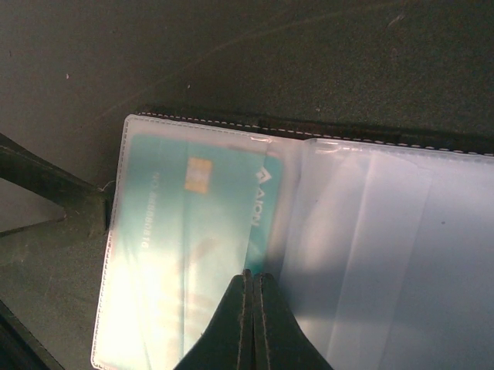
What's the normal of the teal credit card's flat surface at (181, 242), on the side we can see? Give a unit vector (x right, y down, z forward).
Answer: x=-0.34, y=0.03, z=-0.94
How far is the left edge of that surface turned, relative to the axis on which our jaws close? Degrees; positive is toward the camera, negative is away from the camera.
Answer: -19
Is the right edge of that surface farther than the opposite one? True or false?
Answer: False
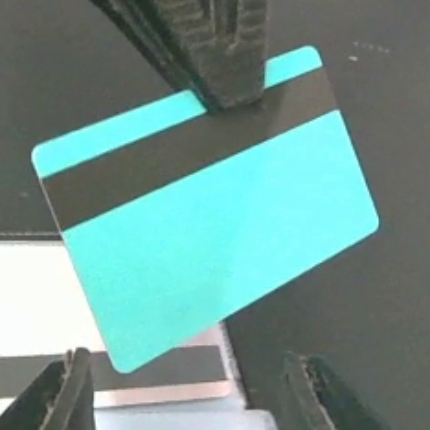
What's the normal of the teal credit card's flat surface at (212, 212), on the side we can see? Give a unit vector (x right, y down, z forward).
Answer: x=0.47, y=-0.08, z=-0.88
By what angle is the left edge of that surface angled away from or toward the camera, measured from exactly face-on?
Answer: 28 degrees toward the camera
